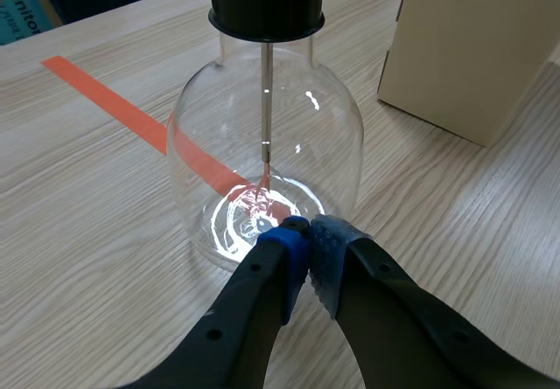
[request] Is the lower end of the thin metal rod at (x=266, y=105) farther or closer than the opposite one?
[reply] farther
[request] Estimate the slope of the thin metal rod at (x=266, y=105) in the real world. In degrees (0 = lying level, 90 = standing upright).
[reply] 73 degrees
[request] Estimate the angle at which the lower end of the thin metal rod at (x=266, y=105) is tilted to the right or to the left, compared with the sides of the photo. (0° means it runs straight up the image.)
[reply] to the left by 1 degree
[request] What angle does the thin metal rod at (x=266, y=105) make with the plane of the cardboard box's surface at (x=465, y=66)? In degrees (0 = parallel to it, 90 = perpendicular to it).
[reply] 14 degrees
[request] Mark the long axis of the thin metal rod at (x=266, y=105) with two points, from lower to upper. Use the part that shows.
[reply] (x=266, y=162) and (x=267, y=43)
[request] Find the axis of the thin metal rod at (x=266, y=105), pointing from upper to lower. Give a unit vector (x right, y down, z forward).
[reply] x=-0.03, y=0.86, z=0.51
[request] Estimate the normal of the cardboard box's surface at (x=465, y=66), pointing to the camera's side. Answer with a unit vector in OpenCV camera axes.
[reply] x=-0.64, y=0.56, z=-0.52
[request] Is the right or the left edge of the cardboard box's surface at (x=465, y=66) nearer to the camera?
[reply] the right edge
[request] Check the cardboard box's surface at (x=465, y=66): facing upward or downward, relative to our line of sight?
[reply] downward
